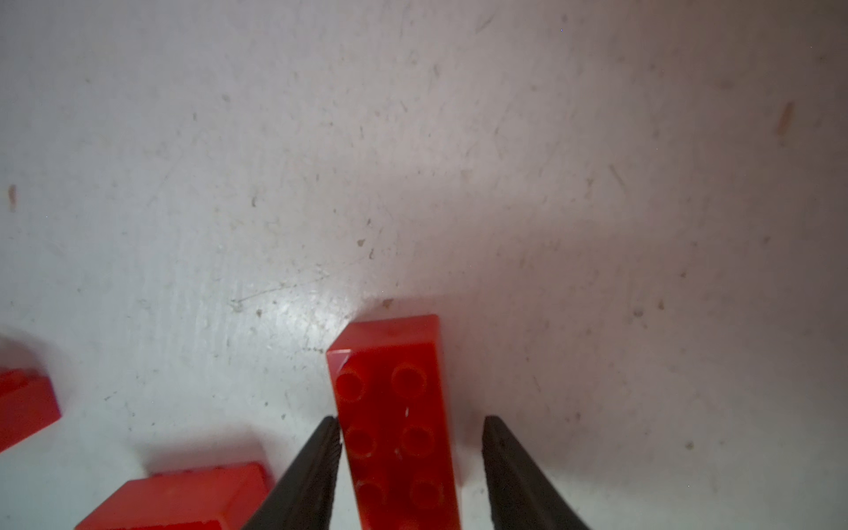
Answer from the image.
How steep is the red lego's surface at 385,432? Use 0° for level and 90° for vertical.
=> 3°.
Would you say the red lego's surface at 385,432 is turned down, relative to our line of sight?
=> Yes.
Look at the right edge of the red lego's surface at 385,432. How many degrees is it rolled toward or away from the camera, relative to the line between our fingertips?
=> Toward the camera by 6°.
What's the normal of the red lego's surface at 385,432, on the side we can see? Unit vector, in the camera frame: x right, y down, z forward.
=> x=-0.04, y=0.17, z=-0.98
